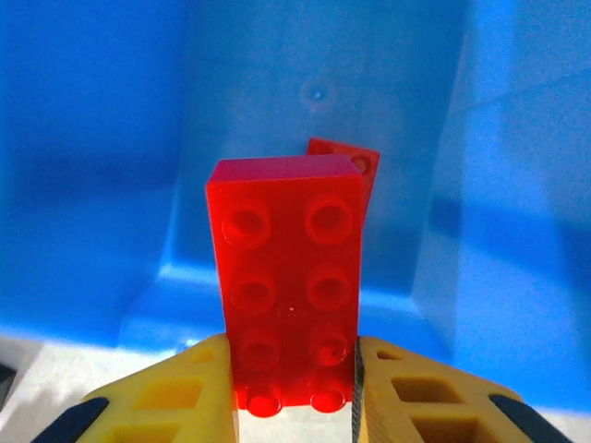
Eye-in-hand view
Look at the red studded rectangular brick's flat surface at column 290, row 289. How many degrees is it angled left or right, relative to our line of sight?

right by 2 degrees

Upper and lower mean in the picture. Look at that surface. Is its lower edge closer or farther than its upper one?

farther

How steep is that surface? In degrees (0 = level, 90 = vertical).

12 degrees

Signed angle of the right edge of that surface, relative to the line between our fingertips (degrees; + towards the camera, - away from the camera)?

-3

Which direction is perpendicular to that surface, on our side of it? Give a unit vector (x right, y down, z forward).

x=0.05, y=0.36, z=-0.93

